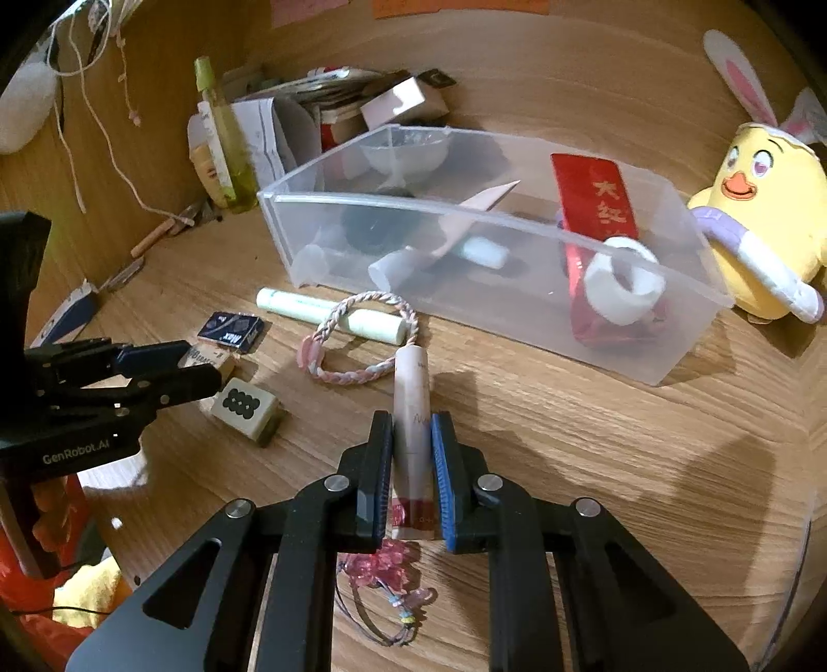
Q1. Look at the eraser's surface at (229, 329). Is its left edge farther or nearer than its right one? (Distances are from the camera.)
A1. farther

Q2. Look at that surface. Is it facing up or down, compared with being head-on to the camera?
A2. up

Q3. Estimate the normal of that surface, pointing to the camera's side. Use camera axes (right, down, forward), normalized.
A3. (-0.08, -0.67, -0.74)

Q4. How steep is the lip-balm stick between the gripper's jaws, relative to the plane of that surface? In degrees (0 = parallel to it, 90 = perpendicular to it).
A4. 4 degrees

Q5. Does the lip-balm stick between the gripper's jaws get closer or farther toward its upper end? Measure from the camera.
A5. farther

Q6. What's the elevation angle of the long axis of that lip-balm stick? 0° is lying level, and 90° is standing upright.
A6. 3 degrees

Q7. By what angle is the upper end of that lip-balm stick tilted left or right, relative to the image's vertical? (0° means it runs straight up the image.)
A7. 1 degree left

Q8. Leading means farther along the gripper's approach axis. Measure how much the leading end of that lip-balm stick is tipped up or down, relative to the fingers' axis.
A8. 38 degrees up

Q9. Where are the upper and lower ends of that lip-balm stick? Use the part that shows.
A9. (410, 345) and (413, 539)

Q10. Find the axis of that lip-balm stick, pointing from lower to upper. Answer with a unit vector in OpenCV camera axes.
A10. (-0.02, -0.79, 0.62)

